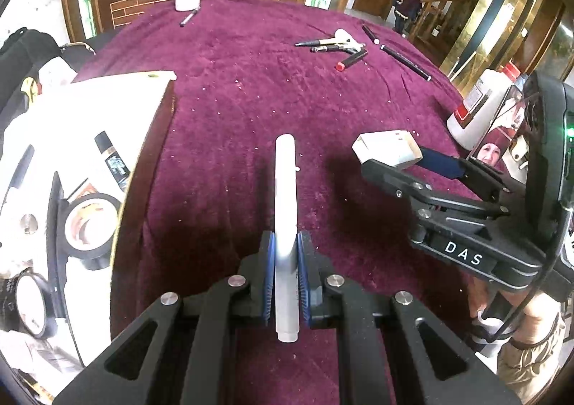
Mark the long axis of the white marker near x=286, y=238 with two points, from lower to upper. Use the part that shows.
x=286, y=342 and x=285, y=133

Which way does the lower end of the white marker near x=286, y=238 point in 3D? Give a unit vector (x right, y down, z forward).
x=0.01, y=0.95, z=-0.32

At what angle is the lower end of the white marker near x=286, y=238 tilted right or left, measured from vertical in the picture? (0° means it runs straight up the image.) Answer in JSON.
{"direction": "none", "degrees": 0}

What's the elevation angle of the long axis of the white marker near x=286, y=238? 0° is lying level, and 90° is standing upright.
7°.

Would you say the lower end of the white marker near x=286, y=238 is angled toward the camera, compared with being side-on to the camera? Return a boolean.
True

